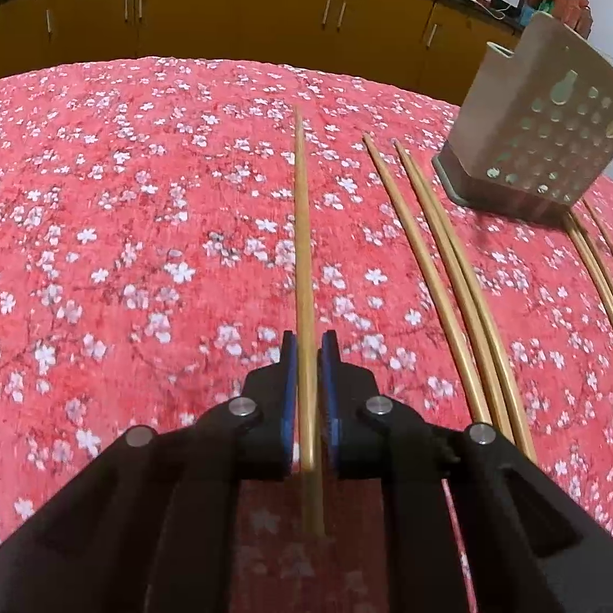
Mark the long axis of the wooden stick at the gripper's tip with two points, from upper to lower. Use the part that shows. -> [298, 107] and [315, 536]
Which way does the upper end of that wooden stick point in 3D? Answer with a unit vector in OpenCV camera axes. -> x=-0.03, y=-0.83, z=0.55
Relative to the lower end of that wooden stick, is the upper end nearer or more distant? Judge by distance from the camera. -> More distant
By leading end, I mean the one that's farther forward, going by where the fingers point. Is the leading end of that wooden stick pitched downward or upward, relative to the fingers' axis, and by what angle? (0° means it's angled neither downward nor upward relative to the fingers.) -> Upward by 33°
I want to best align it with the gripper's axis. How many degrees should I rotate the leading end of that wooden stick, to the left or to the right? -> Turn it to the right by 2°
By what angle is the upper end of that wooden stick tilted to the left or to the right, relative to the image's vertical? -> To the left by 2°
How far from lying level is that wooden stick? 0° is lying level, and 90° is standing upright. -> 4°
